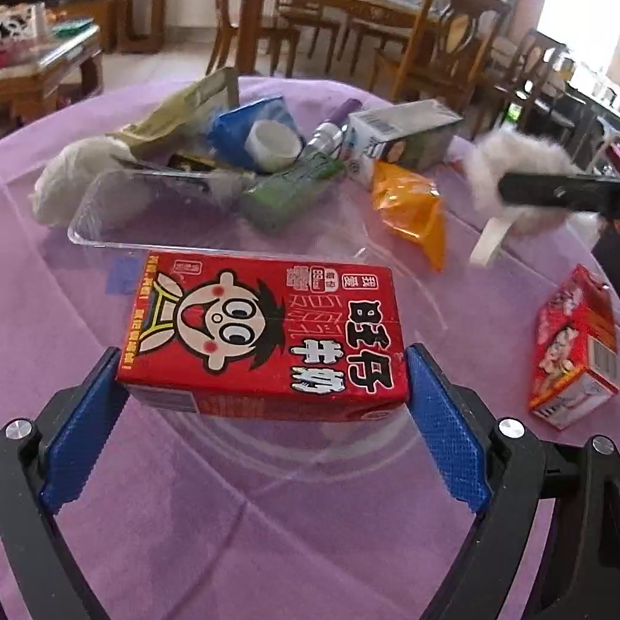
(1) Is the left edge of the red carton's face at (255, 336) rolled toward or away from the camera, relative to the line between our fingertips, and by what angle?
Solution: Toward by 2°
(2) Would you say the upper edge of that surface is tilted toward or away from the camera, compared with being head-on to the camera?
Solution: Away
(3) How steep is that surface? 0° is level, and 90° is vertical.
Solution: 6°
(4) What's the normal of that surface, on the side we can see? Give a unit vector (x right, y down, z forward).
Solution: x=0.15, y=-0.51, z=-0.85
